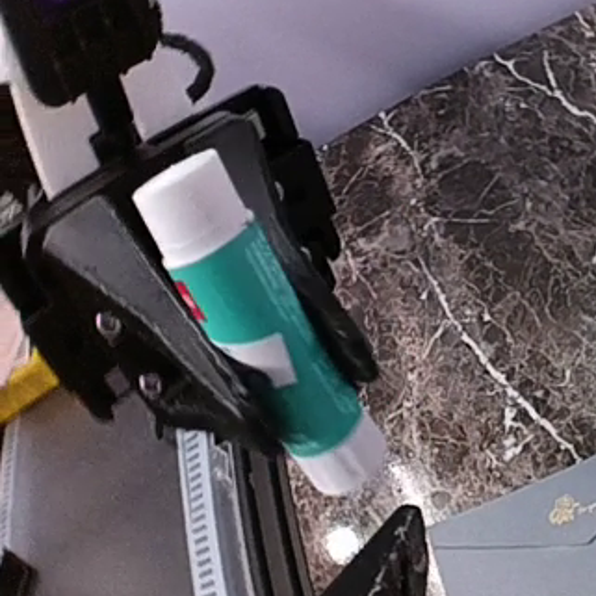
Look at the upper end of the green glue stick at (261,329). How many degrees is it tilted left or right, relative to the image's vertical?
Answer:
32 deg left
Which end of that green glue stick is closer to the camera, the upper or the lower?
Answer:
The upper end
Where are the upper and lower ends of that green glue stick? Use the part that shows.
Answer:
(170,166) and (366,482)
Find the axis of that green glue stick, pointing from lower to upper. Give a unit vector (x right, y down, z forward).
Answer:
[-0.49, -0.82, -0.31]
